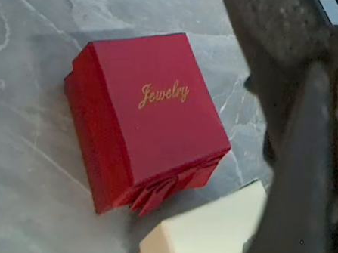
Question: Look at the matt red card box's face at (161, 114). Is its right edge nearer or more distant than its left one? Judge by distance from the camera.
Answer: more distant

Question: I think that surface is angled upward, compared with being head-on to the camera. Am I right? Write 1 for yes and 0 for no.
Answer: 1

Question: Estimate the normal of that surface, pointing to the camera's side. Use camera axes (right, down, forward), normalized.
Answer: x=0.57, y=-0.48, z=-0.67

